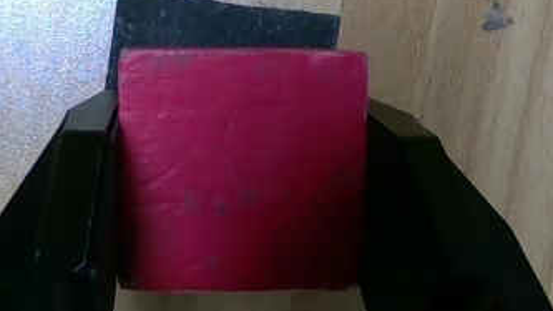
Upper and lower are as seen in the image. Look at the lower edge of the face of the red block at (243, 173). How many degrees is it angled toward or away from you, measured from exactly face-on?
away from me by 10 deg

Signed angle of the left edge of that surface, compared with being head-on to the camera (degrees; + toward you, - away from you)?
6

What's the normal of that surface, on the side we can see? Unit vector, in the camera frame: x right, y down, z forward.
(0.15, 0.15, -0.98)

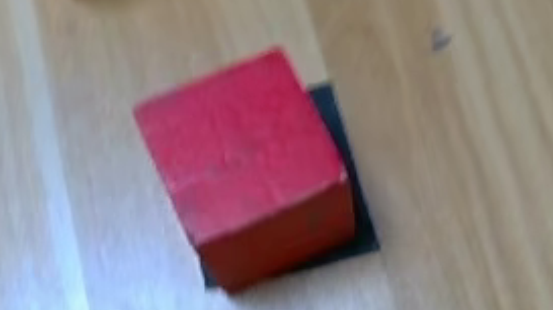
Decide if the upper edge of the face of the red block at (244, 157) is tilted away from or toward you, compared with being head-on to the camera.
away from me

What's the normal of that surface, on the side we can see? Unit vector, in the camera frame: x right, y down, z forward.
(-0.12, -0.48, -0.87)

